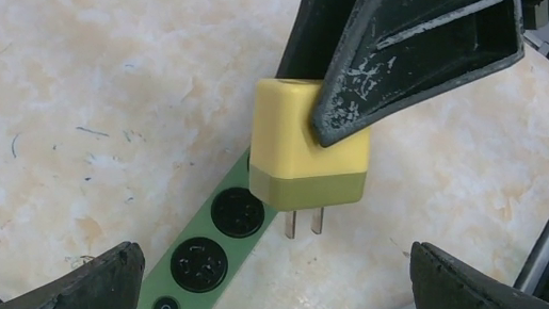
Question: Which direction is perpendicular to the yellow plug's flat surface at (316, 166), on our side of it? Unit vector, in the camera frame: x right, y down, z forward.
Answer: [0.42, 0.24, -0.88]

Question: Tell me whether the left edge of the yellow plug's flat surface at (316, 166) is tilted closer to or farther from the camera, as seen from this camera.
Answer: Closer to the camera.

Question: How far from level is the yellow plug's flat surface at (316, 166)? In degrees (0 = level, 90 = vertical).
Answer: 41 degrees.

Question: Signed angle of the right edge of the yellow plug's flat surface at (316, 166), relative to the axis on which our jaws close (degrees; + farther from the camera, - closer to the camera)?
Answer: 25

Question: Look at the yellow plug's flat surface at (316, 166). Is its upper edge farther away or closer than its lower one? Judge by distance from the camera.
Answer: Closer.

